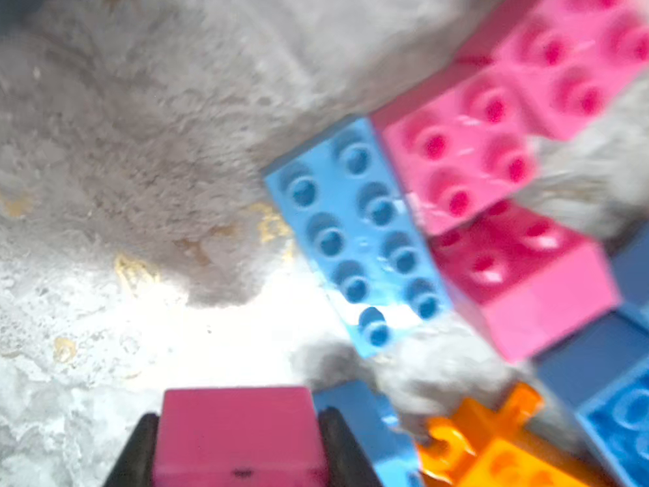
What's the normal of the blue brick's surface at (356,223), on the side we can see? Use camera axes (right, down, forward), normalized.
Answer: (0.26, 0.37, -0.89)
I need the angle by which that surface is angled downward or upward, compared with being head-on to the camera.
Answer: 20 degrees down
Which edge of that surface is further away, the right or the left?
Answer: right
